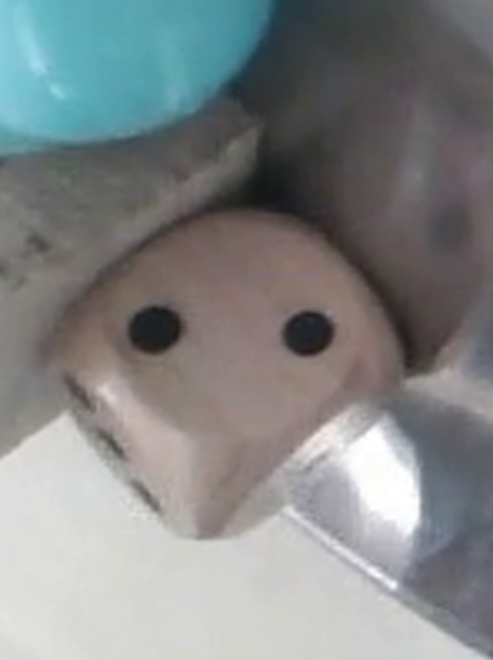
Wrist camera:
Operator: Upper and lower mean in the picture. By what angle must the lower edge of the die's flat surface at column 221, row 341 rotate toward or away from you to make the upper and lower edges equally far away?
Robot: turn it 12° away from me
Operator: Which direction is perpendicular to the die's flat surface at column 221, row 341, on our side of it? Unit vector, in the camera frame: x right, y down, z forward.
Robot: (-0.05, -0.21, -0.98)
